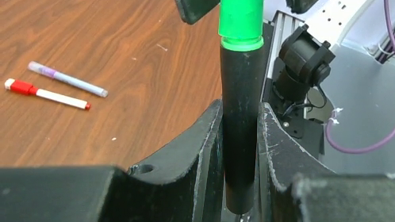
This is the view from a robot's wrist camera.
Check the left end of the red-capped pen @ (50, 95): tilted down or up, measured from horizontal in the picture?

up

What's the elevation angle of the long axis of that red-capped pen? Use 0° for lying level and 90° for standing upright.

4 degrees

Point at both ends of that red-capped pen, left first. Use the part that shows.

(4, 83) and (90, 107)

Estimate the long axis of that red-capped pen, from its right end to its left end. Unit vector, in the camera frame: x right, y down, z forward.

(-0.95, -0.30, -0.09)

